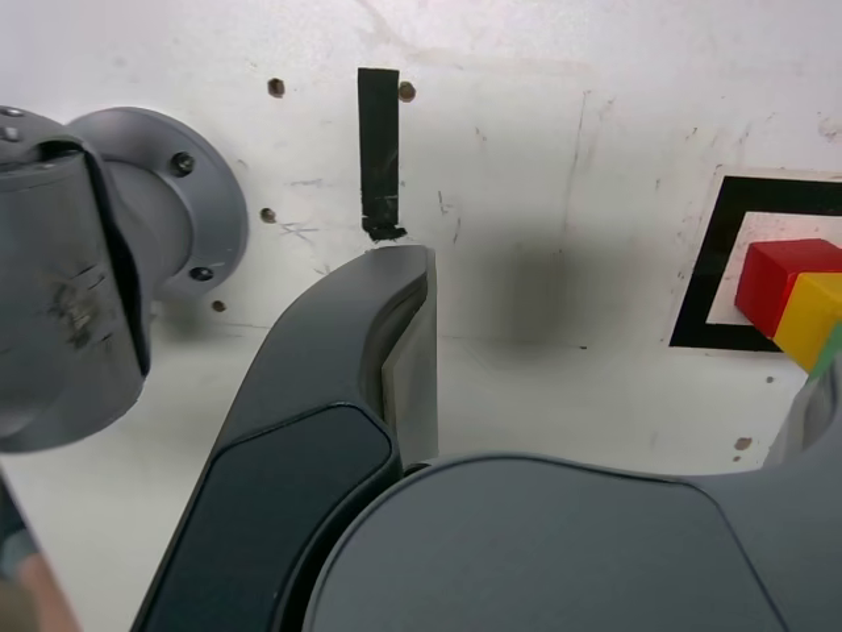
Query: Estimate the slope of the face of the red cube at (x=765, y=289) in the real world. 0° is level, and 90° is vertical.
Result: 83°.
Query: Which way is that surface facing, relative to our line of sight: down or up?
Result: Down.
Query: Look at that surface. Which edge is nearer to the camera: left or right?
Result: Right.
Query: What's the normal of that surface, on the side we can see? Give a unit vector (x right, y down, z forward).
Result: (-0.99, 0.15, -0.02)
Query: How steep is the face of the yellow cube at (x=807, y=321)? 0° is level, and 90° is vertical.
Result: 86°.
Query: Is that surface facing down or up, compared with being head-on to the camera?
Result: Down.
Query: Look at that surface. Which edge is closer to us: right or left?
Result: Right.
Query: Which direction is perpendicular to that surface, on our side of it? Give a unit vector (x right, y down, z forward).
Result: (-0.99, 0.11, 0.01)
